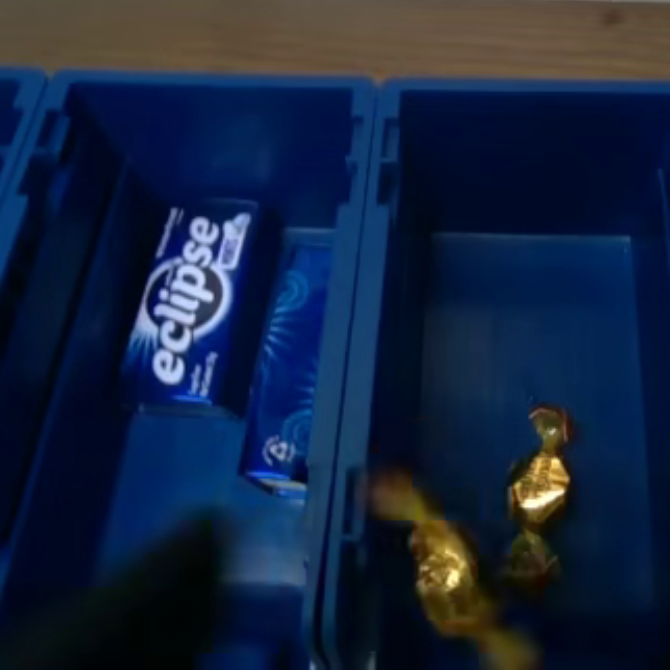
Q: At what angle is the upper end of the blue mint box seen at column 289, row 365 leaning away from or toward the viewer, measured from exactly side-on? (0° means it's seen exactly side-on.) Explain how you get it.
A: Ends: upper column 309, row 243; lower column 268, row 493
Axis, lower to upper (right, down, forward): (0.12, -0.94, 0.32)
Result: 16 deg away from the viewer
